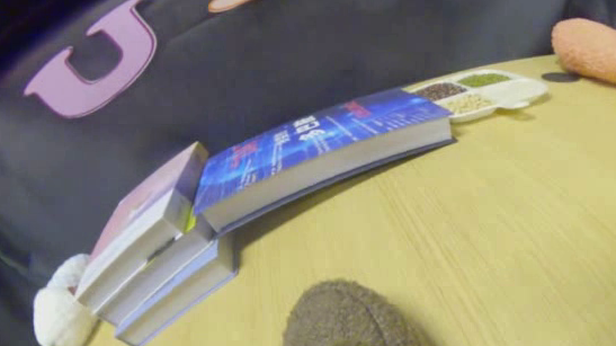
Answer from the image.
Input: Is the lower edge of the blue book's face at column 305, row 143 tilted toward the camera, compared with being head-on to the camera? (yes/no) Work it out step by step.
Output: Normal (right, down, forward): (-0.38, -0.82, -0.44)
Result: yes
